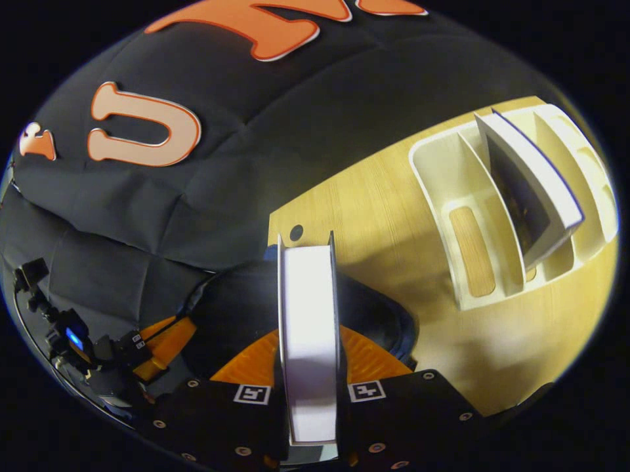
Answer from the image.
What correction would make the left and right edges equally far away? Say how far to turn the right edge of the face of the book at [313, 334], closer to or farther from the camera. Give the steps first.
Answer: Normal (right, down, forward): x=-0.03, y=-0.45, z=-0.89
Result: turn it farther from the camera by 2 deg
